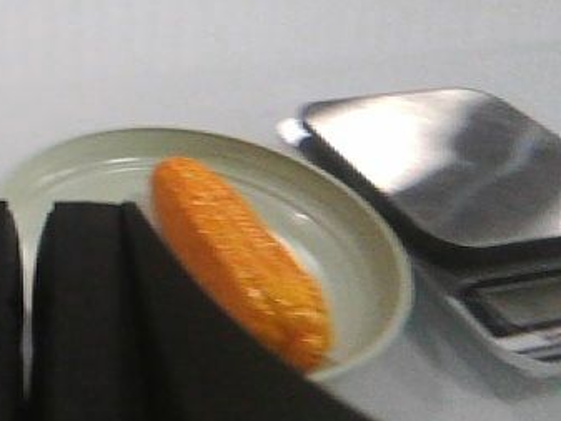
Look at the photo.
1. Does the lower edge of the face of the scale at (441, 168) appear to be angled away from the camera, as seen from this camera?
no
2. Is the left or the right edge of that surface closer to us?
the left edge
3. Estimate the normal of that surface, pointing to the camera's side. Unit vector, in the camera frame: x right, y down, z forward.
x=0.17, y=-0.81, z=-0.56
